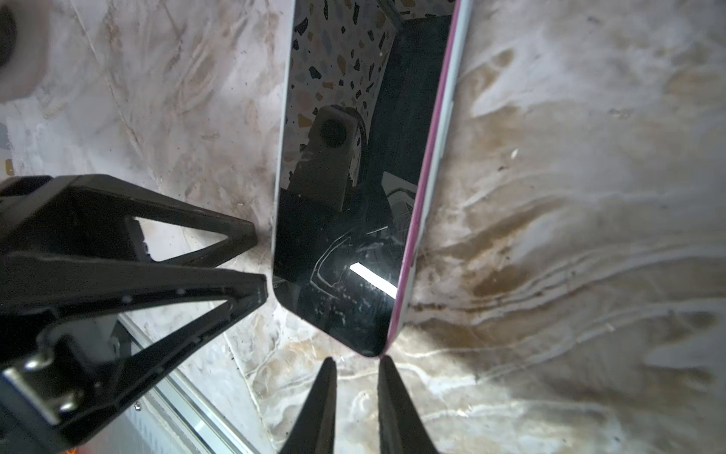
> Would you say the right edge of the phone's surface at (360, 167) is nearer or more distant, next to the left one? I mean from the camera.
Nearer
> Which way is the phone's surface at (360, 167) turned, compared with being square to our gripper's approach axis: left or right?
Left
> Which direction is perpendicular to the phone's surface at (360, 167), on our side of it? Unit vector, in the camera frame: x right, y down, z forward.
(-0.33, 0.12, -0.93)
